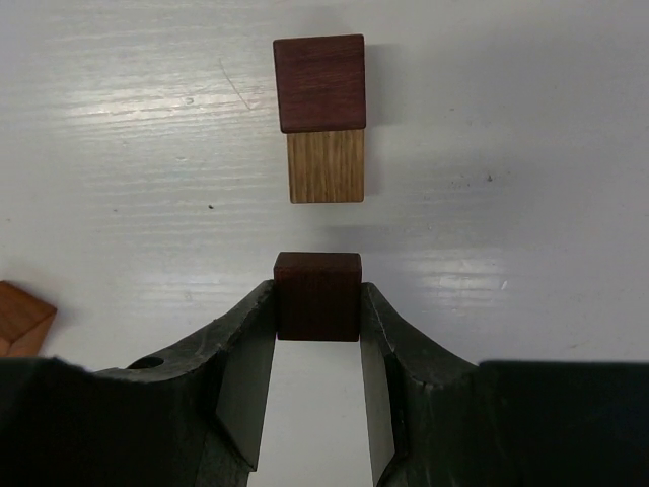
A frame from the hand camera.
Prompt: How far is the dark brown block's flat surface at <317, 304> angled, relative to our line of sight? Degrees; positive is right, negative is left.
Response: -4

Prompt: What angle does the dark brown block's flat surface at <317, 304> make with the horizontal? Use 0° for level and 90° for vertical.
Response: 0 deg

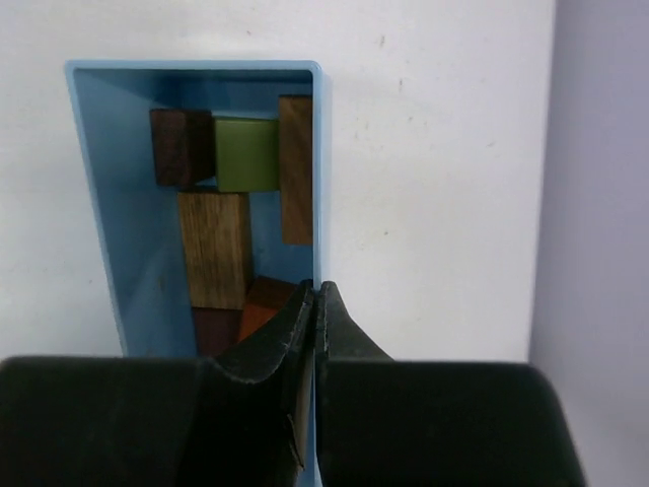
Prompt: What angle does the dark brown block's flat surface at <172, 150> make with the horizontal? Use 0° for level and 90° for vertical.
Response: 52 deg

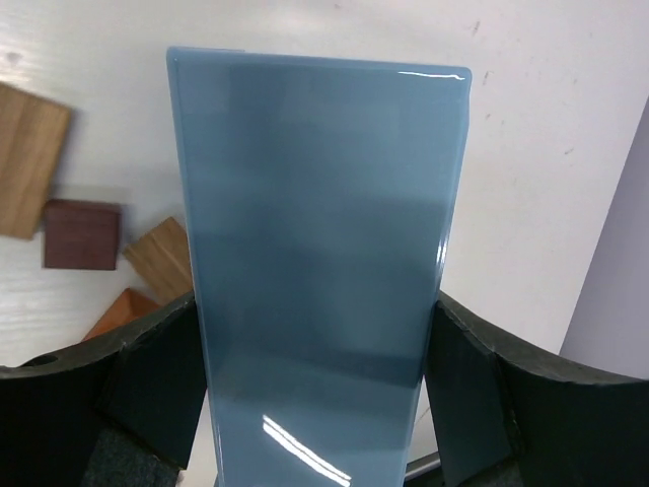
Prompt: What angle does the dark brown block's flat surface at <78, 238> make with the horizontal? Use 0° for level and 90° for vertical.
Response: 1 deg

